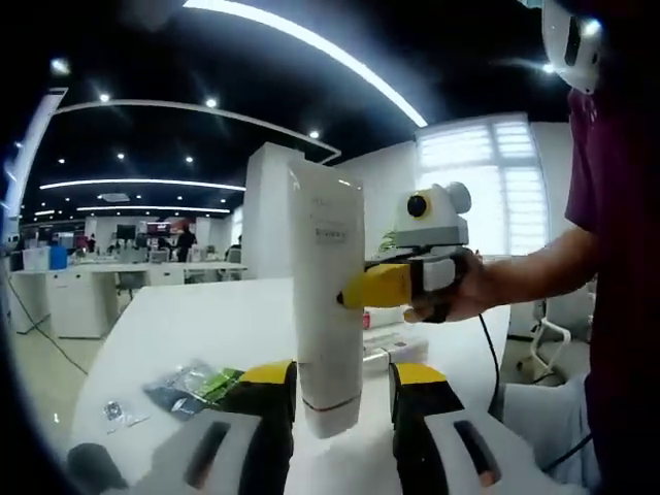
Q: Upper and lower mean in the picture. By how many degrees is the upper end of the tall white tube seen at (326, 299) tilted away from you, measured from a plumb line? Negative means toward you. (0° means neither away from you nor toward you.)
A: 0
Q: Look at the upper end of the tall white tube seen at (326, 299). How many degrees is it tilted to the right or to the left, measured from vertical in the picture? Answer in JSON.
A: {"direction": "left", "degrees": 4}
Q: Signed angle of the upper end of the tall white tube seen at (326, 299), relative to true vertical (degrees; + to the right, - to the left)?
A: -4
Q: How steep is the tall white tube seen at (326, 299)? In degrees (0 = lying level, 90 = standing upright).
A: 86 deg
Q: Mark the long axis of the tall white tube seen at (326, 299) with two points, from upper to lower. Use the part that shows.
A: (319, 159) and (338, 437)
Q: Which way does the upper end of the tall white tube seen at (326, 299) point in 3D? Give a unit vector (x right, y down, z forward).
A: [-0.05, -1.00, 0.02]
